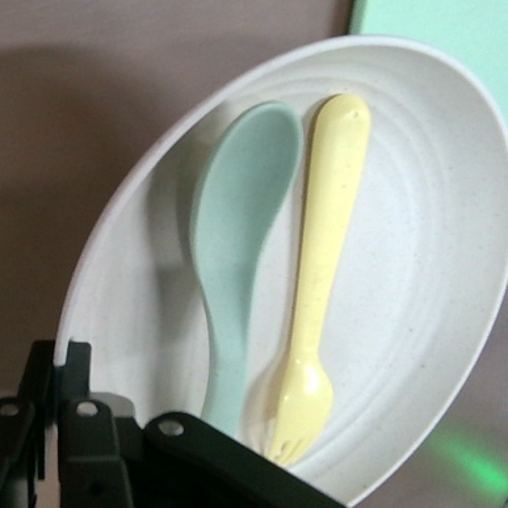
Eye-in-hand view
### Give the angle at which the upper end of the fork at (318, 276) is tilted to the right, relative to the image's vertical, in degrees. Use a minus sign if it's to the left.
8

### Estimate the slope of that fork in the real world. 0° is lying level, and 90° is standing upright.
4°

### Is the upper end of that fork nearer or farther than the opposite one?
nearer

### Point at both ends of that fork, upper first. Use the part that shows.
(343, 94) and (290, 468)

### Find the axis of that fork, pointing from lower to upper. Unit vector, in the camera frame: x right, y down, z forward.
(0.10, -0.92, -0.37)

